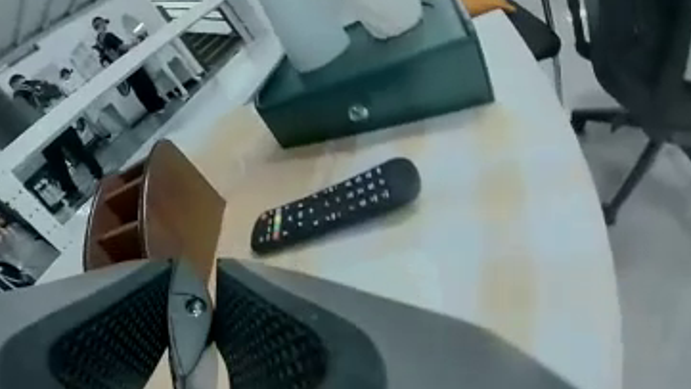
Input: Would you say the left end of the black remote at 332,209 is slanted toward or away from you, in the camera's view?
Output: away from me
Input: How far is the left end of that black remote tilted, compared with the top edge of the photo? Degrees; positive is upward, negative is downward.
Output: -21
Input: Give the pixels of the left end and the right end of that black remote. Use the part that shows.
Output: 248,239 and 419,173
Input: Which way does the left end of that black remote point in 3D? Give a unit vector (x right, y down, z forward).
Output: x=-0.89, y=0.37, z=0.25
